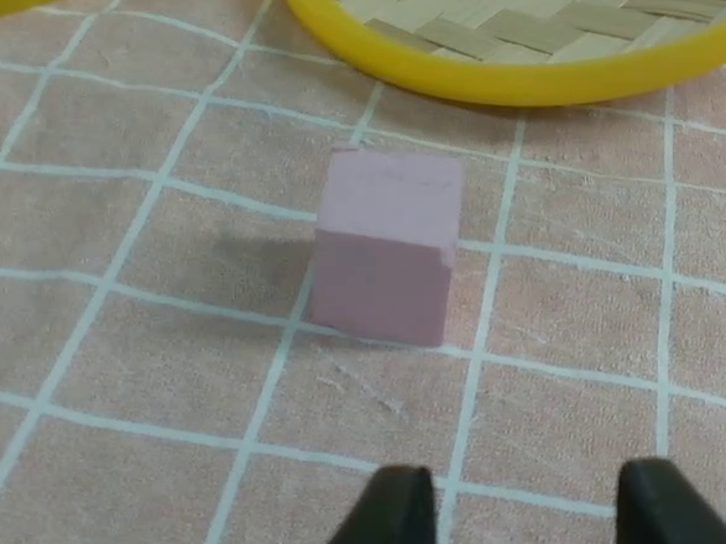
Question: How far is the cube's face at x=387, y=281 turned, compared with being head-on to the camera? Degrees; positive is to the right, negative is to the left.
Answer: -14

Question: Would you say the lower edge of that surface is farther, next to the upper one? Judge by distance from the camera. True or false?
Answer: true

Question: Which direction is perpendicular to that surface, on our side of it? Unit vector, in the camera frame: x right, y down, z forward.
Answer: x=-0.19, y=0.68, z=-0.71

